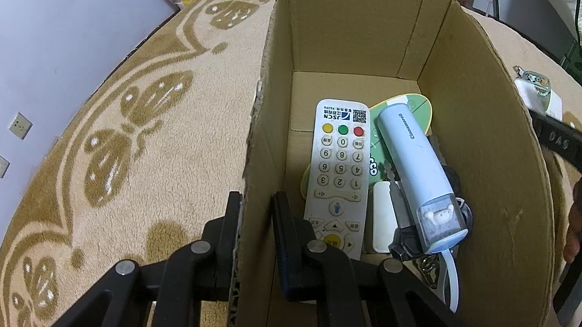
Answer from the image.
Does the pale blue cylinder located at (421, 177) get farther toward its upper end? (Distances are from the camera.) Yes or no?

Yes.

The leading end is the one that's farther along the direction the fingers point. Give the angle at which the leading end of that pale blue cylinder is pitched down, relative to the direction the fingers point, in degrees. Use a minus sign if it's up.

-40

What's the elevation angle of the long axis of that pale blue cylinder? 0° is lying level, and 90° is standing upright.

1 degree.

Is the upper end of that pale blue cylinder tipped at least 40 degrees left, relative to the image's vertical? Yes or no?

No.

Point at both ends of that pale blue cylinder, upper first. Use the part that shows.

(387, 107) and (447, 249)

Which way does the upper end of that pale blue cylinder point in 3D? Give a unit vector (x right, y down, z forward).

(-0.23, -0.87, 0.44)

